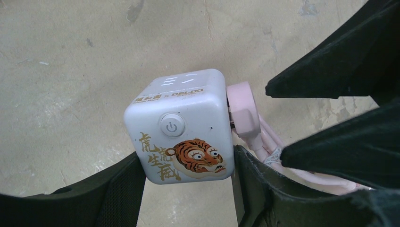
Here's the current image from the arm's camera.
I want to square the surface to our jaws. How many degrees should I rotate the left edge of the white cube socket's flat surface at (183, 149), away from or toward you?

turn it toward me by 4°

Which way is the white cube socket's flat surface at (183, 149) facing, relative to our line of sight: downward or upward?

down

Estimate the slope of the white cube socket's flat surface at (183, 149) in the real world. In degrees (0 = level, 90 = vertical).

31°

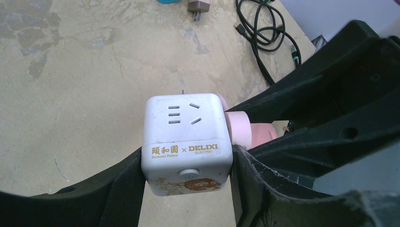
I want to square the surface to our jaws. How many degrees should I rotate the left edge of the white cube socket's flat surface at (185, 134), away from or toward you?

turn it away from me by 2°

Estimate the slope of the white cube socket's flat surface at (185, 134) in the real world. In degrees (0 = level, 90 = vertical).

32°

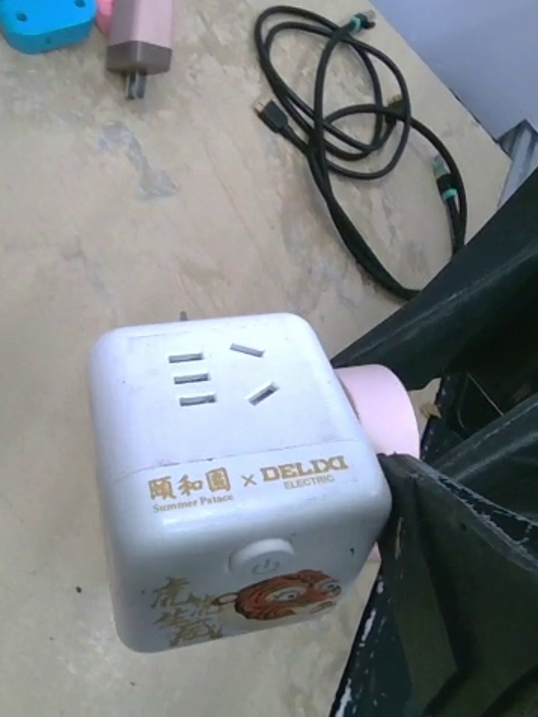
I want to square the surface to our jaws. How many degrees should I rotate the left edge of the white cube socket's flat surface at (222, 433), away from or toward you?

turn it away from me by 5°

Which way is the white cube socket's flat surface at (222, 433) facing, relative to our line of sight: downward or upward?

up

